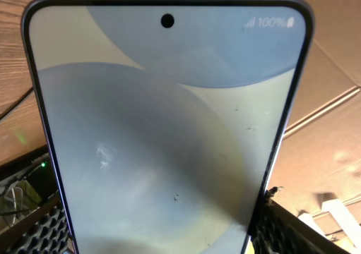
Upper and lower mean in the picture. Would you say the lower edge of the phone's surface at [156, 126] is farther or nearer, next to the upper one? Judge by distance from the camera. farther
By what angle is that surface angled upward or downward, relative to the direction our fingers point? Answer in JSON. {"direction": "none", "degrees": 0}
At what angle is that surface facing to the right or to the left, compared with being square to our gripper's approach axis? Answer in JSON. {"direction": "none", "degrees": 0}
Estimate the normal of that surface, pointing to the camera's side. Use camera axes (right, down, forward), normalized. [0.10, 0.44, -0.89]
